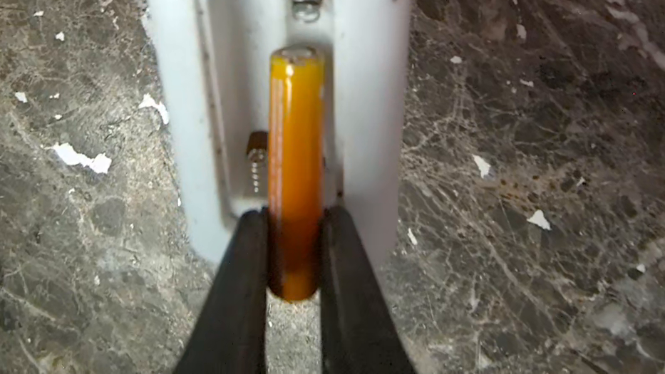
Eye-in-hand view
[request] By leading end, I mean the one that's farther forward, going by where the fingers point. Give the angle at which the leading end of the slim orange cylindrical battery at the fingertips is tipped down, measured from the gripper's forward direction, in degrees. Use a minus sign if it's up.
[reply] -72
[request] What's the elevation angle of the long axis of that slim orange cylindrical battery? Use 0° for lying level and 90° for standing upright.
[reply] 16 degrees.
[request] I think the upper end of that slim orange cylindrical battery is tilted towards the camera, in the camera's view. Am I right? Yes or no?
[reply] Yes.
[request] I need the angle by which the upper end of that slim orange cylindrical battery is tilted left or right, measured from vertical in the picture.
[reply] 0 degrees.
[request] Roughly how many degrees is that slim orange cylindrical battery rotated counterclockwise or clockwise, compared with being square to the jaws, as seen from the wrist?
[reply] 0 degrees.
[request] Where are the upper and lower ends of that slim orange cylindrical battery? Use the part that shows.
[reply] (296, 46) and (294, 301)
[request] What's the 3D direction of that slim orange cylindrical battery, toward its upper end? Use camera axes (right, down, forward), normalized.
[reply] x=0.03, y=-0.84, z=-0.54
